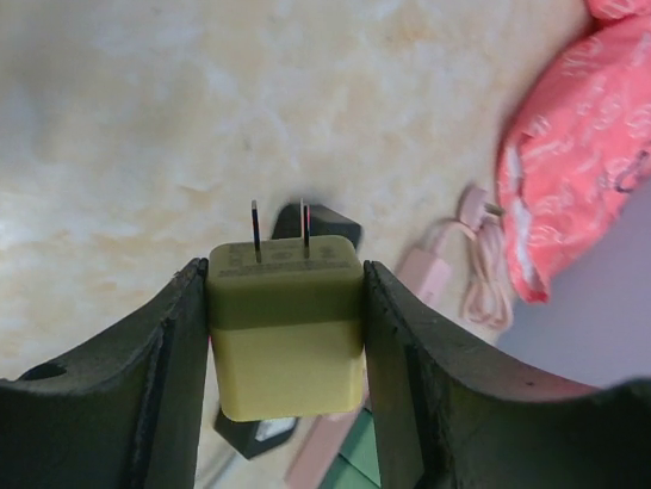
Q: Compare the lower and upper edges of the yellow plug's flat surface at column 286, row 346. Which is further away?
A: lower
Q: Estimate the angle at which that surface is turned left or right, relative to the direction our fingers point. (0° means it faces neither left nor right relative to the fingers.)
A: right by 4°
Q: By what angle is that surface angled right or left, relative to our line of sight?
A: right by 5°
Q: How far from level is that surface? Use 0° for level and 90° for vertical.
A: 41°
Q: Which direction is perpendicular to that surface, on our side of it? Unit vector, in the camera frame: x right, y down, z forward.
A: [0.13, 0.44, -0.89]
